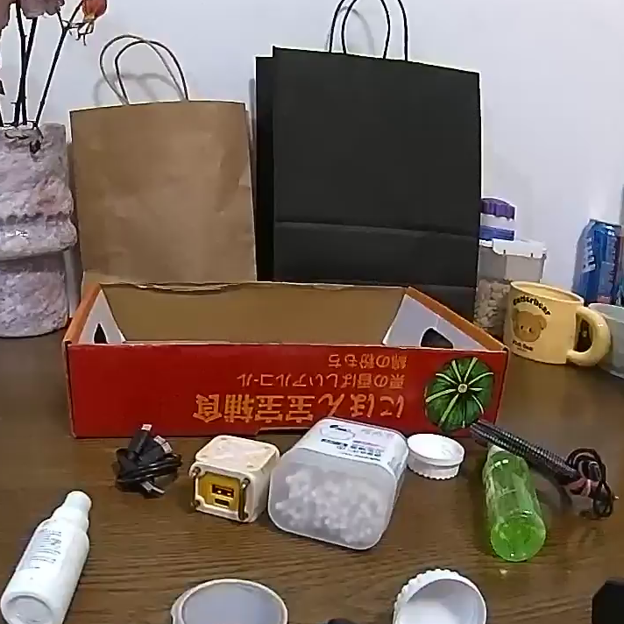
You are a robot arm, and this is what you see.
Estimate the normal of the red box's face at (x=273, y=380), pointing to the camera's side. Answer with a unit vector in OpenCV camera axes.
(0.22, 0.28, -0.93)
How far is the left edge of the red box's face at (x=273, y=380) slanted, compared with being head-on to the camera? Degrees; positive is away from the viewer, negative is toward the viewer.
-10
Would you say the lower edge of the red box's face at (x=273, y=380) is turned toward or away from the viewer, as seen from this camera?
Away
